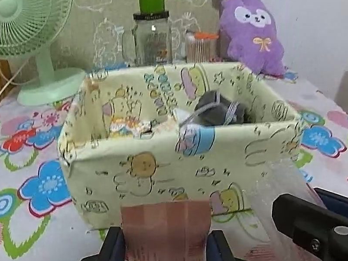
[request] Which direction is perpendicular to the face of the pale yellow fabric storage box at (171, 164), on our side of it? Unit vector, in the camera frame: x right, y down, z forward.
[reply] [0.18, 0.53, -0.83]
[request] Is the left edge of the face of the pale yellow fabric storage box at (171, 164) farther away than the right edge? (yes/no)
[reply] no
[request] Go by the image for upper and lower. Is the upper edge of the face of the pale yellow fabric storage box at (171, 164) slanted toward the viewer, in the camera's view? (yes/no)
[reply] yes
